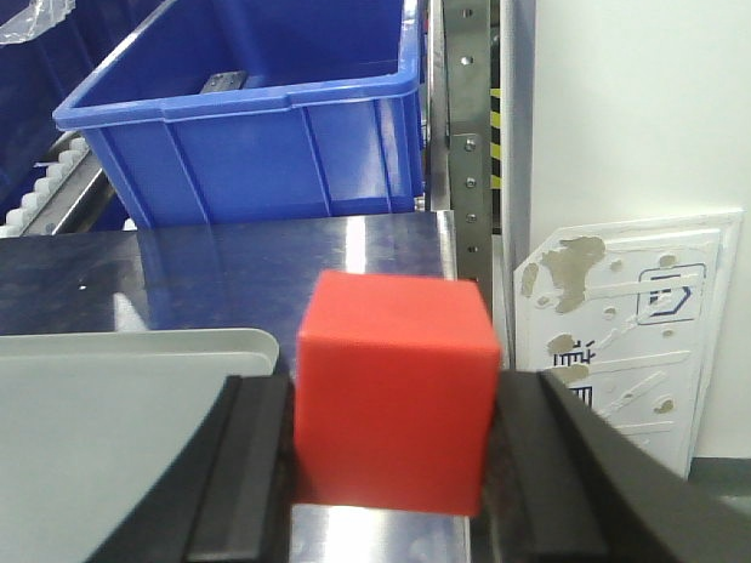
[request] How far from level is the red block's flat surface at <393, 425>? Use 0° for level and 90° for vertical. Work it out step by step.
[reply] Normal (right, down, forward): (0.00, 0.37, -0.93)
Up: (-0.13, -0.82, -0.56)
Result: 77°
